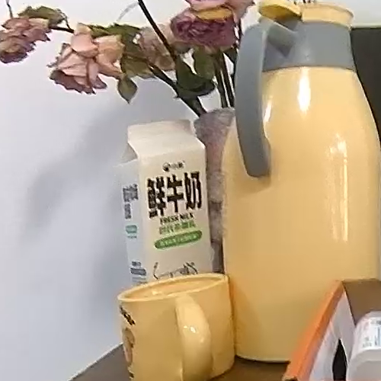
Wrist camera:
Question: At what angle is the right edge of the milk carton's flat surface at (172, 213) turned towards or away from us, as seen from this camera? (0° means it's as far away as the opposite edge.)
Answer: away from us by 18 degrees

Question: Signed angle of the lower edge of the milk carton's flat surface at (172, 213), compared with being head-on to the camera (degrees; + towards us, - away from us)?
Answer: 3

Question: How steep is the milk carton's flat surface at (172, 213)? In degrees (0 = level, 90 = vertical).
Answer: 88 degrees

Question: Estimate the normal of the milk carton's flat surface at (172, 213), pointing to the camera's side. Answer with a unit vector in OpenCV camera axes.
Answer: [0.33, -0.07, -0.94]

